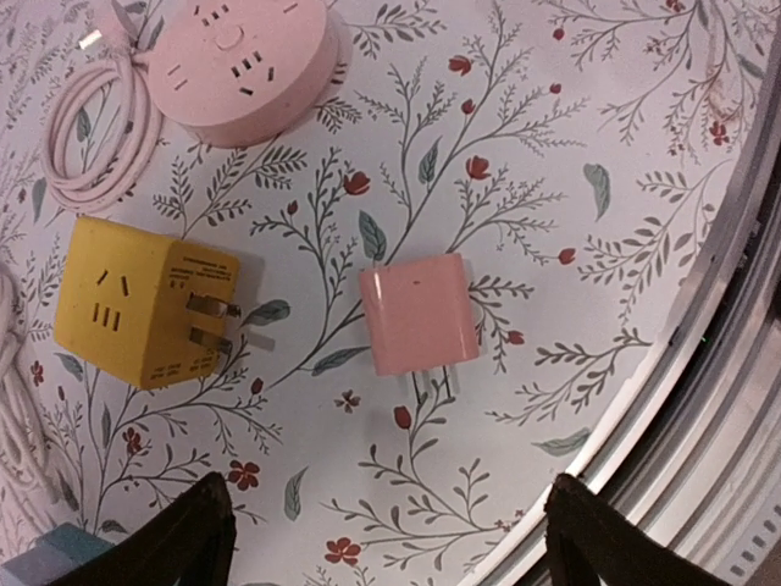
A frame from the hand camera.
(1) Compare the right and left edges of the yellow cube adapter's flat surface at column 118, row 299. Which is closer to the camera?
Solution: Right.
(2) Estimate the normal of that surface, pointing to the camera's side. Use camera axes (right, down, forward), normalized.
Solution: x=-0.11, y=-0.05, z=-0.99
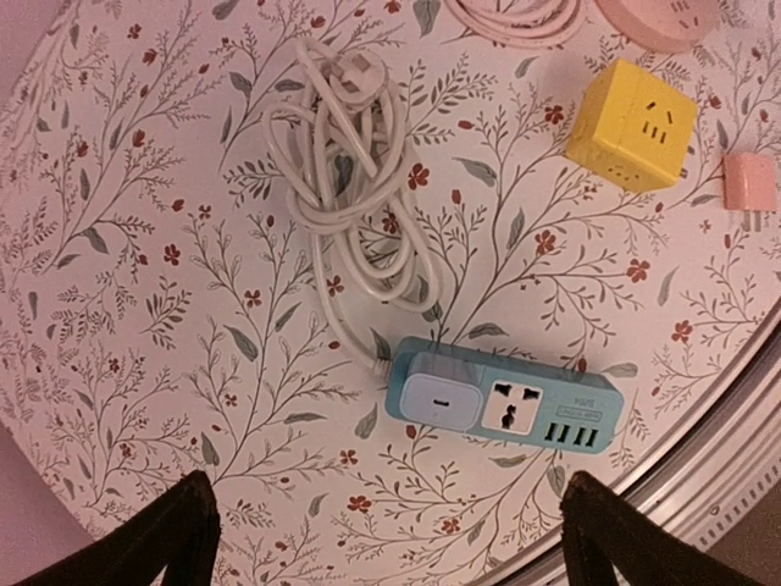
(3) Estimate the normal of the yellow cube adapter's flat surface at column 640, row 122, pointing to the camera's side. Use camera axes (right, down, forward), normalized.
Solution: x=-0.12, y=0.14, z=-0.98
